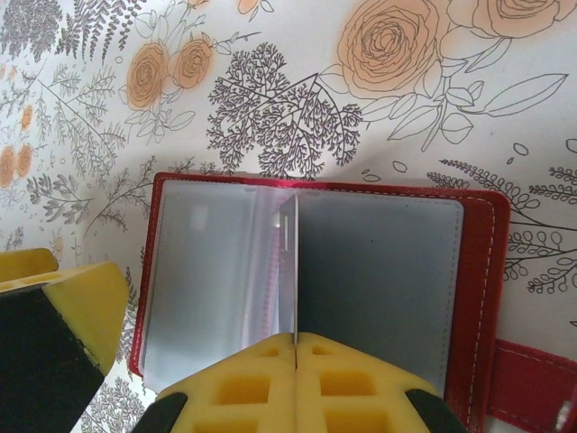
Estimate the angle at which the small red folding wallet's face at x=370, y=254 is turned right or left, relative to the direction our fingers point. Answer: left by 37°
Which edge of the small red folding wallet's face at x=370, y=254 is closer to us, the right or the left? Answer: the right edge
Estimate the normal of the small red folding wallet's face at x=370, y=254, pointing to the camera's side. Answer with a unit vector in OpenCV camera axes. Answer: (-0.56, -0.07, -0.83)
